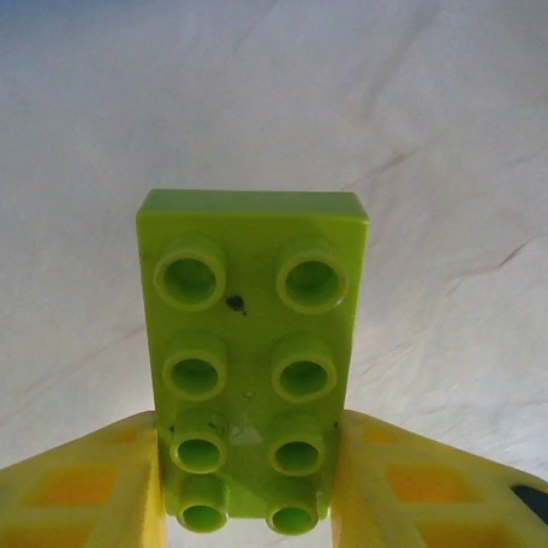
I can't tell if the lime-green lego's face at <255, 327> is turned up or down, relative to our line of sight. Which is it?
Down
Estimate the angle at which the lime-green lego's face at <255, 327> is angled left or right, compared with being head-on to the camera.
Right by 1°
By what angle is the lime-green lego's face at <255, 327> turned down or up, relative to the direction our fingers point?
Up by 4°
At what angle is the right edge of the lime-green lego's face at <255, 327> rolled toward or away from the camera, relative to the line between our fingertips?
0°
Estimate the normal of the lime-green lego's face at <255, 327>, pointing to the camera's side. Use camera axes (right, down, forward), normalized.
(0.06, 0.40, -0.91)
